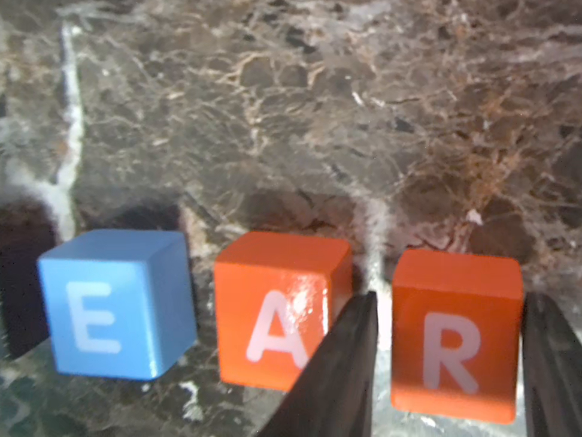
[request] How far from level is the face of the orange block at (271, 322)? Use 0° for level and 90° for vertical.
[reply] 1 degree
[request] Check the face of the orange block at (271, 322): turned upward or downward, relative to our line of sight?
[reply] down
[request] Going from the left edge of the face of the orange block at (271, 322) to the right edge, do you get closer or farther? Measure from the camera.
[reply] closer
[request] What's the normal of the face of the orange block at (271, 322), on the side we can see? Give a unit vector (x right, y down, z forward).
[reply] (-0.46, 0.42, -0.79)
